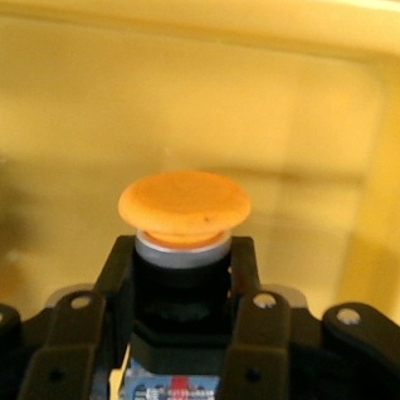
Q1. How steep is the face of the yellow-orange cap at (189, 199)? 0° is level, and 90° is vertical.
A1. 88 degrees

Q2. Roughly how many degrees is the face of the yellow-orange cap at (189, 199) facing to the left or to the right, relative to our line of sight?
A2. to the right by 1 degree

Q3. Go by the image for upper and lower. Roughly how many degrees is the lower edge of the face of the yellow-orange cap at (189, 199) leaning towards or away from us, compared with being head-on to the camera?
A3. towards us by 59 degrees

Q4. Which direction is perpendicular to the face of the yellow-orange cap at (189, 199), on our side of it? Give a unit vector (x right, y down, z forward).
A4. (0.02, -0.85, -0.52)

